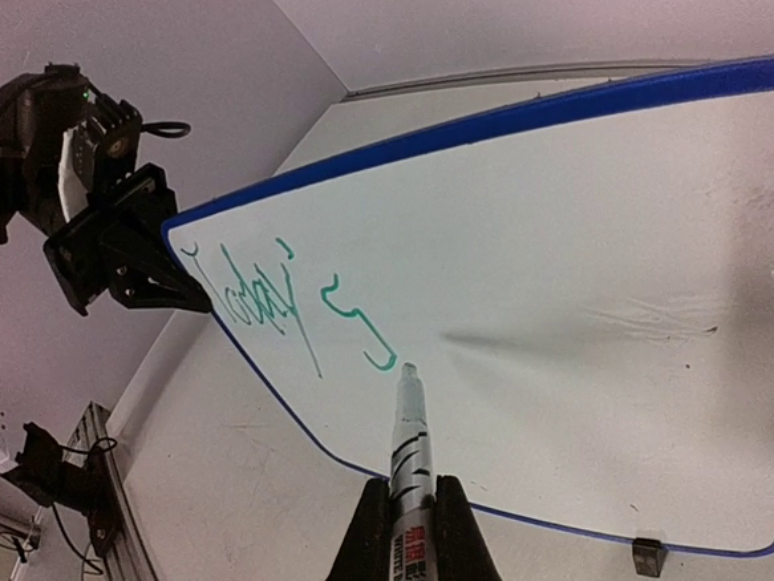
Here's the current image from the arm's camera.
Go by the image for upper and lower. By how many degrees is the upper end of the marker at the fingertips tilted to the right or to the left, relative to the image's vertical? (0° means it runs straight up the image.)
1 degree left
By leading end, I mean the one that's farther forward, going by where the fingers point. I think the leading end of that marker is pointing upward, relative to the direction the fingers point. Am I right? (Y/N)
N
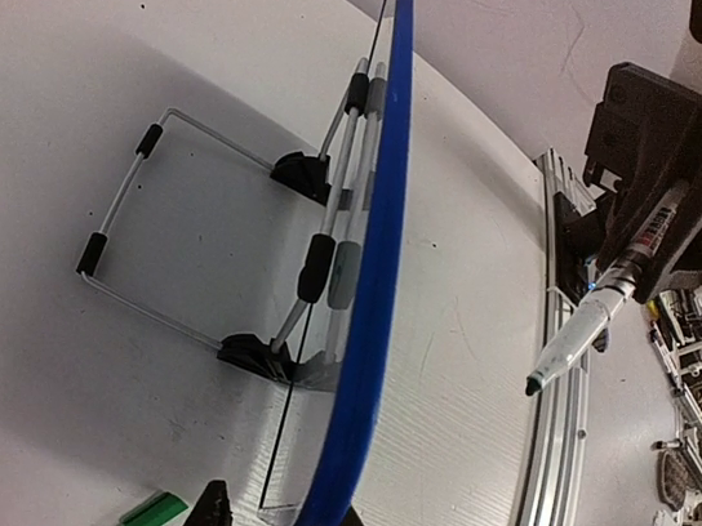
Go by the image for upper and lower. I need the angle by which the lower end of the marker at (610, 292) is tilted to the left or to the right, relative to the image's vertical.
36 degrees left
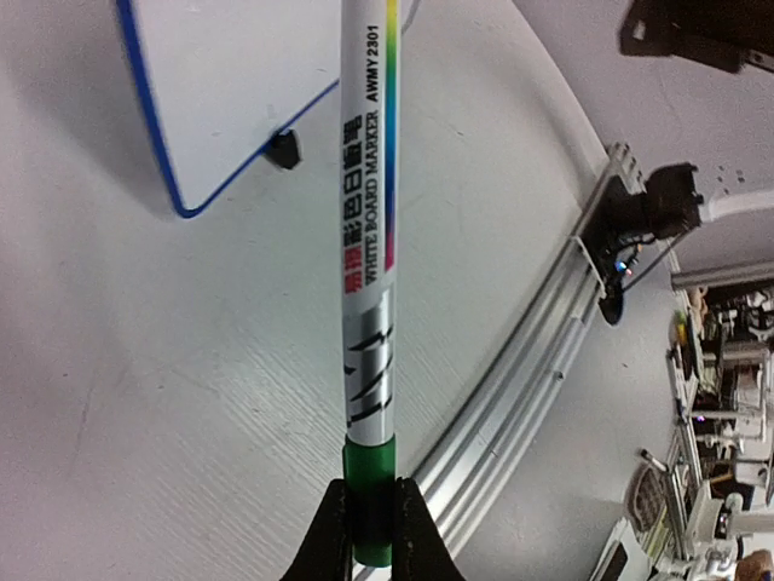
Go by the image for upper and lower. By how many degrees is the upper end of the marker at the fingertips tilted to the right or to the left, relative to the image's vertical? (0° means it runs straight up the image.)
0 degrees
